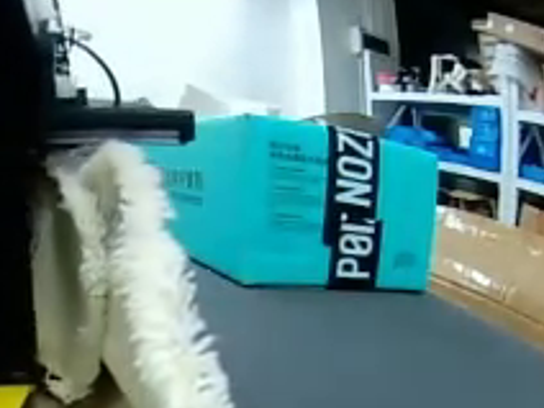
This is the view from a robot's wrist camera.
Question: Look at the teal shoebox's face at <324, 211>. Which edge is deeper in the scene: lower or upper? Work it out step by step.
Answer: Normal (right, down, forward): [0.51, 0.12, -0.85]
Result: The lower edge.

